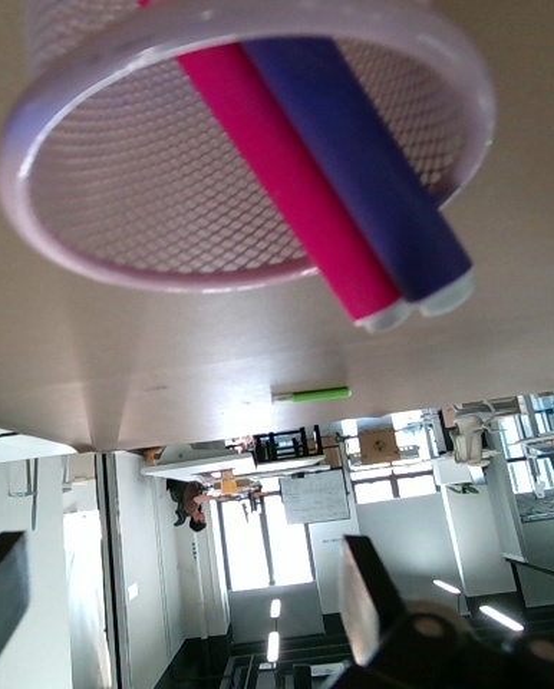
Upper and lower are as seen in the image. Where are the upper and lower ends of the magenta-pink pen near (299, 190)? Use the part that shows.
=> (200, 39) and (390, 329)
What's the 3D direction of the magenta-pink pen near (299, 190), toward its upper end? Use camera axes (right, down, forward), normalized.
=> [-0.56, -0.79, -0.24]
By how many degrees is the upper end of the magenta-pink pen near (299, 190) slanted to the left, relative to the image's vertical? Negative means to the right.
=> 33
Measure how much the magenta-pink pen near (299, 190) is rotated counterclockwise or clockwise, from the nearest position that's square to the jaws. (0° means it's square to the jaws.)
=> CCW by 35°
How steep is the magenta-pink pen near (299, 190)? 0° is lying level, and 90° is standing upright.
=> 51°
